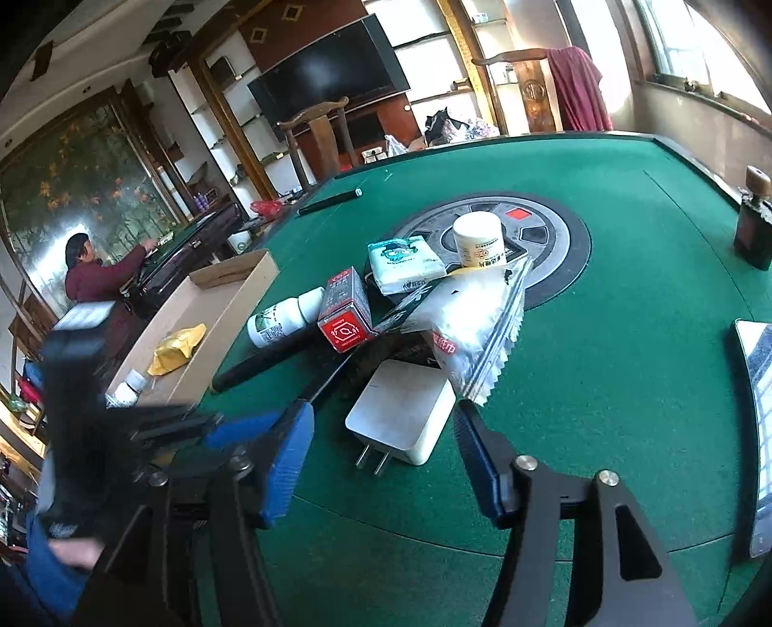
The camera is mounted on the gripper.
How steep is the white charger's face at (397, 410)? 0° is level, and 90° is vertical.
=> 1 degree
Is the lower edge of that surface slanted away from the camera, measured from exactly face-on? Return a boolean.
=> false
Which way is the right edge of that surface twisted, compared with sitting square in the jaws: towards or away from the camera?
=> towards
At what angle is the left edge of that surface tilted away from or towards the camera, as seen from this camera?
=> away by 21 degrees
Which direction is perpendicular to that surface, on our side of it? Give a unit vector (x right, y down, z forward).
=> [-0.34, -0.69, -0.63]
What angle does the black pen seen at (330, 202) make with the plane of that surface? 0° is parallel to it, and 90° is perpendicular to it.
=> 1 degree
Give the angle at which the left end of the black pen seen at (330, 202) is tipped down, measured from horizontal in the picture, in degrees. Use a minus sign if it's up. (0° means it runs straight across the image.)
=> 19
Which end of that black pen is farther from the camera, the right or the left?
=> left
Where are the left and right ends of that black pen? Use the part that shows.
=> (298, 213) and (362, 192)
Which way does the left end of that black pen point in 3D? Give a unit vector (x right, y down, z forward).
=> [-0.90, 0.08, 0.43]
